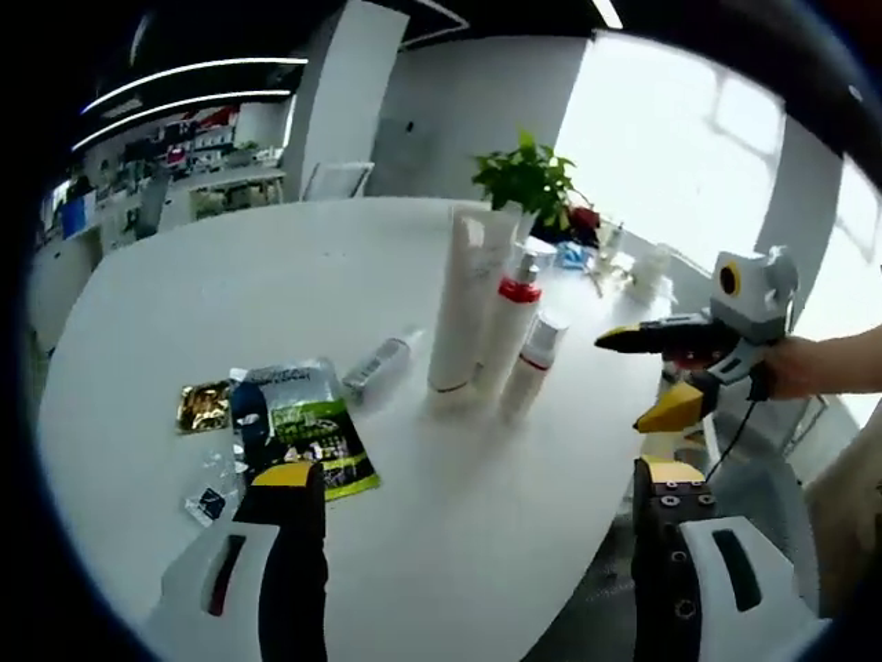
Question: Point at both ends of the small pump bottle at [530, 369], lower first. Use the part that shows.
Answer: [505, 420] and [554, 317]

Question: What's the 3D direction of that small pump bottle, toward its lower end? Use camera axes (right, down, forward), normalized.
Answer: [-0.18, 0.82, 0.54]

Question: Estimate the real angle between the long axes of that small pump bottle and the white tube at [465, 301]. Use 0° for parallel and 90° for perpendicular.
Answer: 2 degrees

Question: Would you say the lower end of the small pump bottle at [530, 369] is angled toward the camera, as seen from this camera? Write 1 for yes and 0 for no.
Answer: 0

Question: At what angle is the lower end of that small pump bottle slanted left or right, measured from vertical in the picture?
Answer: left by 25 degrees

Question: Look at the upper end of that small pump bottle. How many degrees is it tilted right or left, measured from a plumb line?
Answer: 0 degrees

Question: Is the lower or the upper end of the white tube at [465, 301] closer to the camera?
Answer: upper

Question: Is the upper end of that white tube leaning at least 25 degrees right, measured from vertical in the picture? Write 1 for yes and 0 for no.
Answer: 0

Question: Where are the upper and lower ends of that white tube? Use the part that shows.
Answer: [488, 209] and [444, 394]

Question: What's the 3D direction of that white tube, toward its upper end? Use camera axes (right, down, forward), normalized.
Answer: [0.16, -0.84, -0.52]

